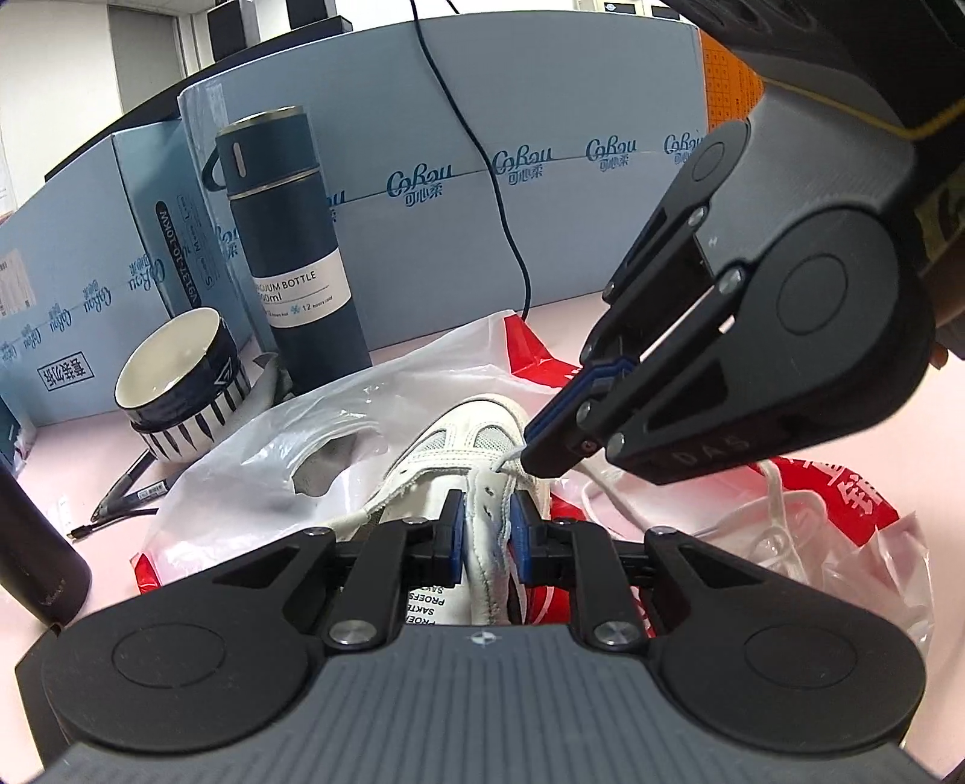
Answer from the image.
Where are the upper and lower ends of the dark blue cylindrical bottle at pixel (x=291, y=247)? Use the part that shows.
(x=260, y=113) and (x=332, y=381)

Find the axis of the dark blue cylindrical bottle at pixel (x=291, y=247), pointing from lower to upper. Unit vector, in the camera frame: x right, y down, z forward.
[-0.12, -0.82, -0.56]

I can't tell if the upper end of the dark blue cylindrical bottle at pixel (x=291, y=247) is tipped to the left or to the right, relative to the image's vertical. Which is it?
Left

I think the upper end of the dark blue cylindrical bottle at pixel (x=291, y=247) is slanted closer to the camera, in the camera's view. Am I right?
Yep

